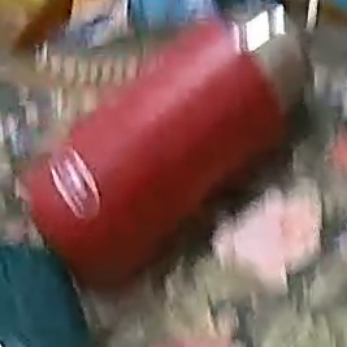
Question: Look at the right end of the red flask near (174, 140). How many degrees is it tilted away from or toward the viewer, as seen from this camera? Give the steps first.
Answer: Ends: right (299, 30); left (60, 260)
Axis, left to right (right, down, forward): [0.74, -0.67, 0.09]
Result: 7 degrees away

